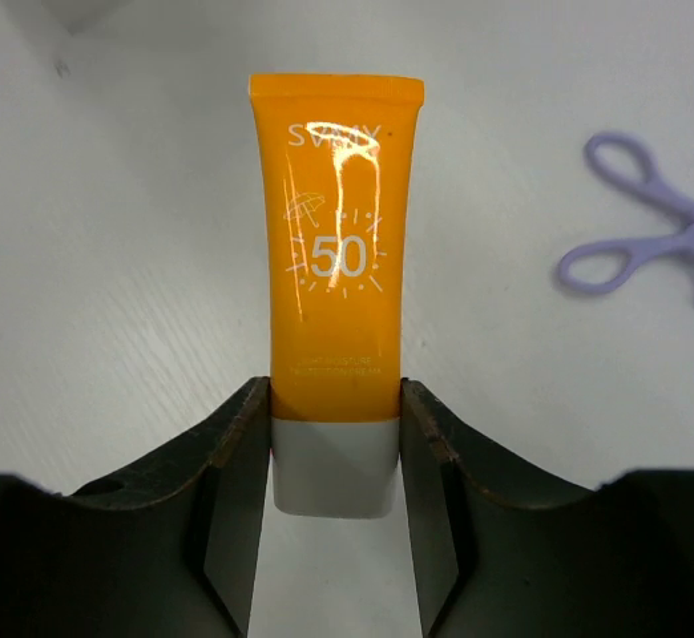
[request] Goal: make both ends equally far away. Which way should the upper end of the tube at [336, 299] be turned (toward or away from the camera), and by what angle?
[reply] turn it 2 degrees away from the camera
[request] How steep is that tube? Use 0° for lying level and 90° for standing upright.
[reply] 9 degrees
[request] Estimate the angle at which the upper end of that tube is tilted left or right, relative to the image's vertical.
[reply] 1 degree right
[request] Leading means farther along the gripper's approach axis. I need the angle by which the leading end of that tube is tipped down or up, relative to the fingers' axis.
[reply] 44 degrees up
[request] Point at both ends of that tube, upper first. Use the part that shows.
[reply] [338, 75] and [334, 517]
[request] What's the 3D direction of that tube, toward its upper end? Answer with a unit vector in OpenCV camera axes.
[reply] x=0.01, y=-1.00, z=-0.06
